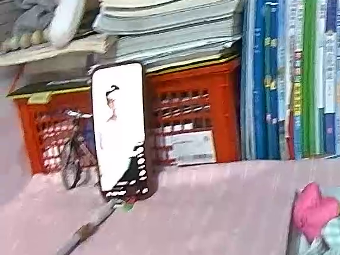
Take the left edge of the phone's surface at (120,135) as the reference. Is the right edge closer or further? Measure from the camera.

closer

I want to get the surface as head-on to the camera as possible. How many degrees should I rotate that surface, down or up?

turn it 6° up

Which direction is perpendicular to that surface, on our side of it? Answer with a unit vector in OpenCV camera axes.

(-0.34, 0.08, -0.94)

